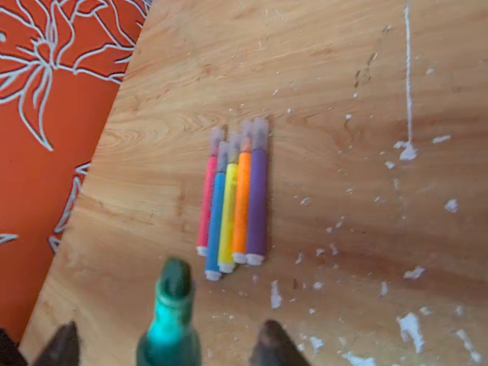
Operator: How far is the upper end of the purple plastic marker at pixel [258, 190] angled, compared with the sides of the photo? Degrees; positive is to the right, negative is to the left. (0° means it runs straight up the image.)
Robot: 2
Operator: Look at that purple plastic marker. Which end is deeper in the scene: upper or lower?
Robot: Upper
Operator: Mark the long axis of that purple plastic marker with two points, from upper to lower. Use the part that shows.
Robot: [261, 118] and [255, 265]
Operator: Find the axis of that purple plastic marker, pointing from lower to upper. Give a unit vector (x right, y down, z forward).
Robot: [0.07, -0.91, 0.41]
